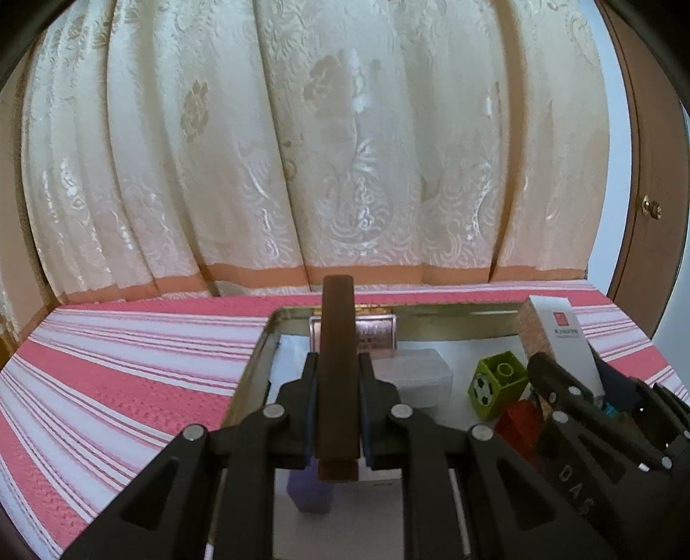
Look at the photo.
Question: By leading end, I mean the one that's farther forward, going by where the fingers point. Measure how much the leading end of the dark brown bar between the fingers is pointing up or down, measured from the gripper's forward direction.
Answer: up by 31 degrees

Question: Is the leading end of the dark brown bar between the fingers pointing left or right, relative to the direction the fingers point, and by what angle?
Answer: right by 1 degree

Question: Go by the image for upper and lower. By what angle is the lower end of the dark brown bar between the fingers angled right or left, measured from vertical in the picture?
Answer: 0 degrees

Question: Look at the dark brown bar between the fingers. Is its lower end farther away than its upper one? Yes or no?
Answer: no

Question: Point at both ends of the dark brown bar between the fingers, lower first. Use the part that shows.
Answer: (338, 481) and (339, 275)

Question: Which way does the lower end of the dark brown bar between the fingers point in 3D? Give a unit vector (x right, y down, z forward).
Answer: (0.01, 0.68, -0.73)

